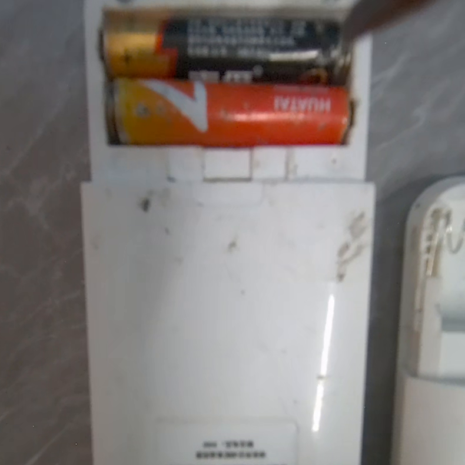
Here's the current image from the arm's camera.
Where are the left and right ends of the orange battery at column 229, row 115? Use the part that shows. column 107, row 113 and column 352, row 116
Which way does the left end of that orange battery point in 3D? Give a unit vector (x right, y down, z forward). [-1.00, 0.00, -0.04]
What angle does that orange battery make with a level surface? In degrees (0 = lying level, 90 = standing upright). 18 deg
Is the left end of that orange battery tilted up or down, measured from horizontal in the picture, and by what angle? 1 deg up
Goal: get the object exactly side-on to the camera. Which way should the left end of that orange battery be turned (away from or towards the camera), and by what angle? turn it 2 deg away from the camera
